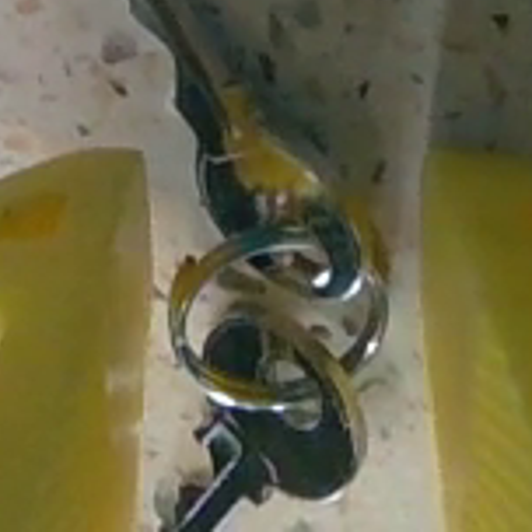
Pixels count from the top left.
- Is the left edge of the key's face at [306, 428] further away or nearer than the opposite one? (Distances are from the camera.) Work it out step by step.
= Normal (right, down, forward): x=-0.37, y=0.59, z=-0.71
Result: Further away
